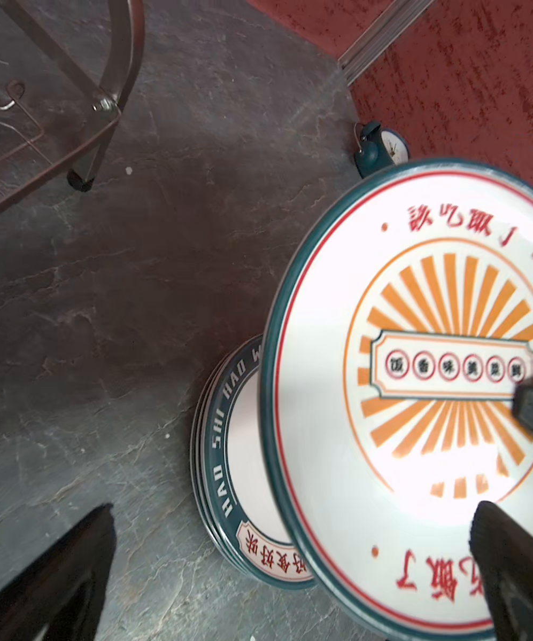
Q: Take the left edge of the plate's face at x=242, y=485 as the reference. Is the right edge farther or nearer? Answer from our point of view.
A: farther
